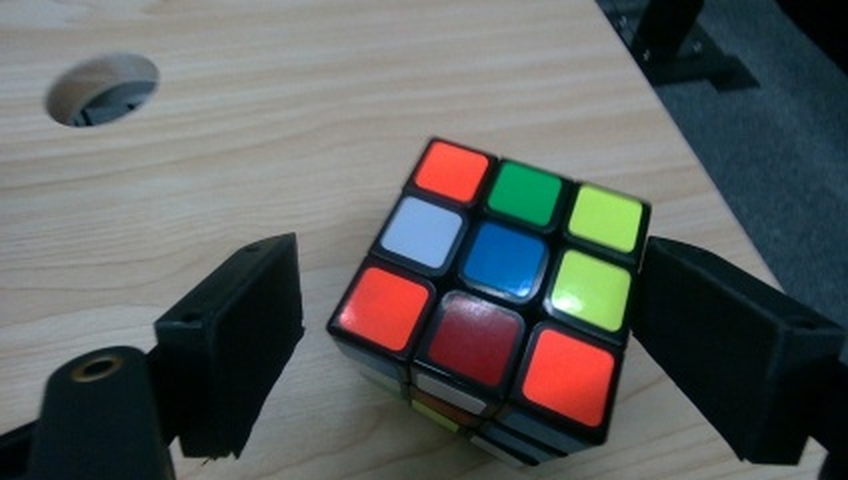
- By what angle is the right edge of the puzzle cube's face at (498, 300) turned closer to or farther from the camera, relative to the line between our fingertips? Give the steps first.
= Normal (right, down, forward): (-0.04, -0.49, -0.87)
Line between the fingertips: (1.00, 0.01, 0.01)
Result: 3 degrees closer
